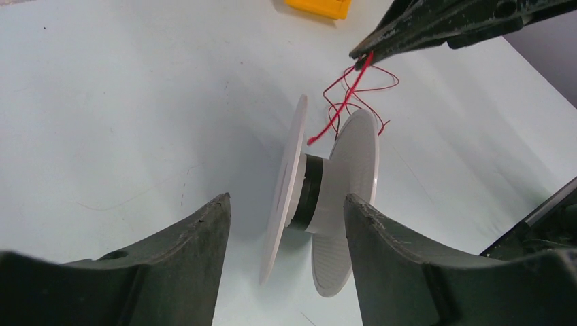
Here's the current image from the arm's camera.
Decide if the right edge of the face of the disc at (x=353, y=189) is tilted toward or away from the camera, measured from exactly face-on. Toward the camera.
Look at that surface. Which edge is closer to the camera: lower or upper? The lower edge.
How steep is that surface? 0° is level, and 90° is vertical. 84 deg.
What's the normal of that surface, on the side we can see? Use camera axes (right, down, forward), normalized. [-0.96, -0.22, -0.18]
